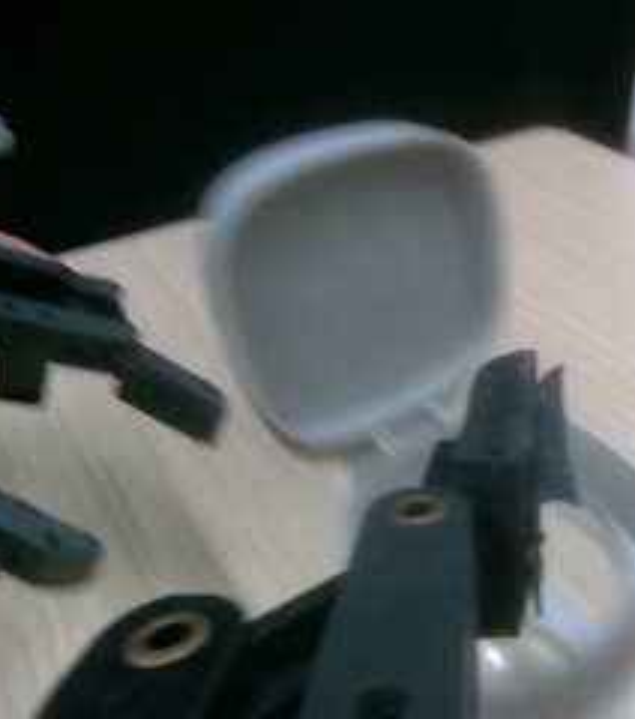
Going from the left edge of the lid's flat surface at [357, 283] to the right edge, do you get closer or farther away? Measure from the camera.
farther away
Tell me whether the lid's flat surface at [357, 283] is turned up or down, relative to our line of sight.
down
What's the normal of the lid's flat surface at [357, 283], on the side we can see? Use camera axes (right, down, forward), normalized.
(0.48, 0.49, -0.73)
